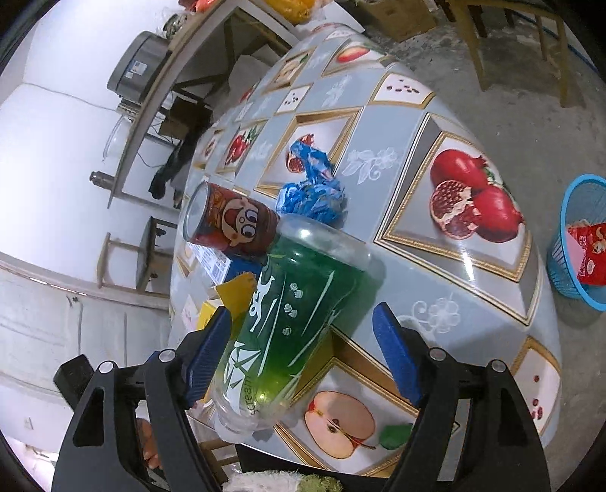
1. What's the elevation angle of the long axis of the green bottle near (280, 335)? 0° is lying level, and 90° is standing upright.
3 degrees
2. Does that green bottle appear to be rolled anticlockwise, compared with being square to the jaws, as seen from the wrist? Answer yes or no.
No
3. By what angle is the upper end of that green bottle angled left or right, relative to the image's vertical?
29 degrees right
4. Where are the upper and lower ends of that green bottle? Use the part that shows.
(337, 229) and (220, 437)
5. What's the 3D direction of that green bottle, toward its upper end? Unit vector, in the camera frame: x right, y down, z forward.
x=0.46, y=-0.89, z=-0.07
